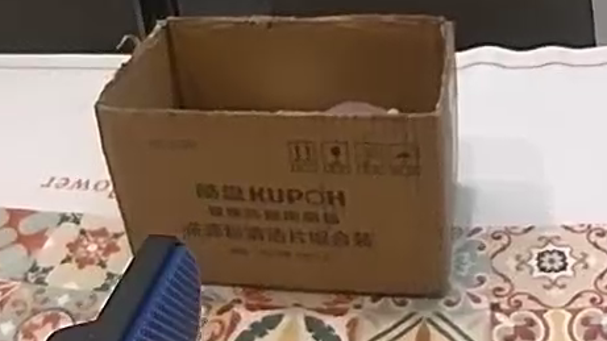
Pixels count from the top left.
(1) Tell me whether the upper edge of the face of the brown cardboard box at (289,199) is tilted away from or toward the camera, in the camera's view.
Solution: Toward.
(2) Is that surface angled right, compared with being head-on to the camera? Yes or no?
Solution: No.
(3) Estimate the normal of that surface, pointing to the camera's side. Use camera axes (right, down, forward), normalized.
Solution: x=-0.22, y=0.58, z=-0.78
